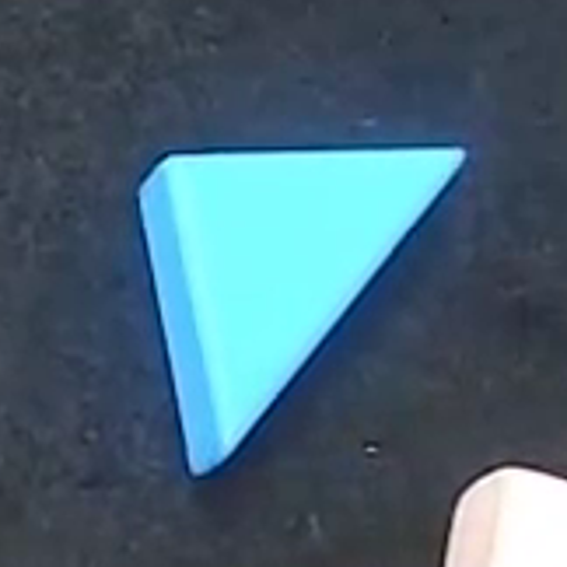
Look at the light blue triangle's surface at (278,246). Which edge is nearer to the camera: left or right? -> left
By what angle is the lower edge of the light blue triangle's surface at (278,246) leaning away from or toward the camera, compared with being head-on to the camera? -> toward by 27°
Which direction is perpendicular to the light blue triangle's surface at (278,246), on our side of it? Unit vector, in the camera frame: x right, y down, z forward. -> x=0.36, y=-0.41, z=-0.84
